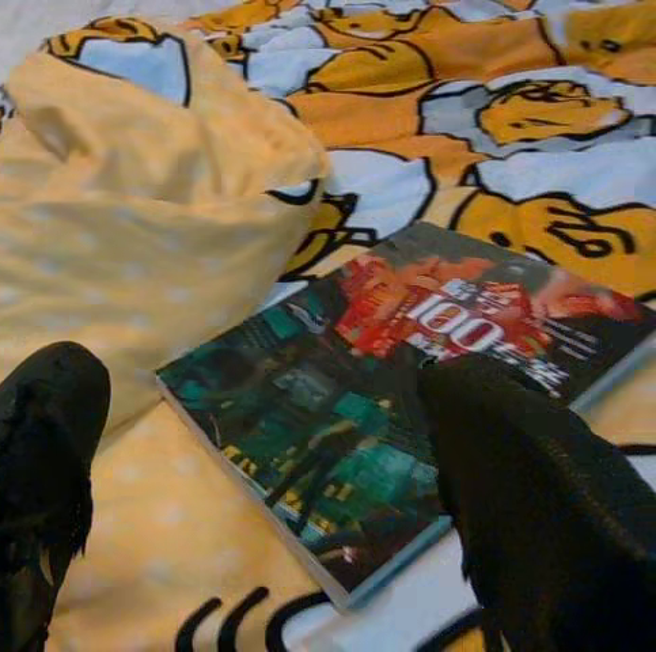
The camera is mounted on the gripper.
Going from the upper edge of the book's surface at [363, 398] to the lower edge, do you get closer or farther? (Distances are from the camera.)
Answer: closer
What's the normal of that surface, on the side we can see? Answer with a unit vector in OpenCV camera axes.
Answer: x=-0.06, y=-0.76, z=-0.65
